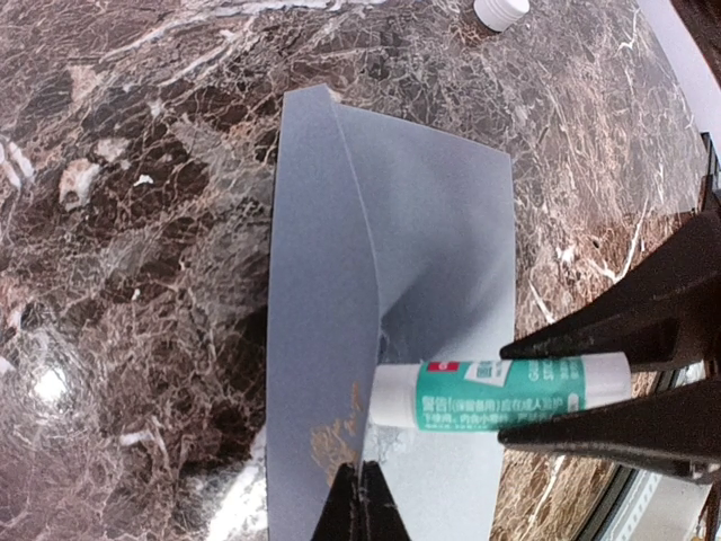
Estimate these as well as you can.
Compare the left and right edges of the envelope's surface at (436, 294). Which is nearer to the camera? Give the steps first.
Normal (right, down, forward): x=0.43, y=-0.05, z=-0.90
Result: the left edge

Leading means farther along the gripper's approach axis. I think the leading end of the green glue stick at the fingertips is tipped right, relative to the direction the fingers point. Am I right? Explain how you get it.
Ends: left (369, 398); right (630, 379)
Axis, right to left (right, down, forward): x=-0.90, y=0.14, z=0.41
Fingers: x=-0.02, y=-0.40, z=0.92
Result: no

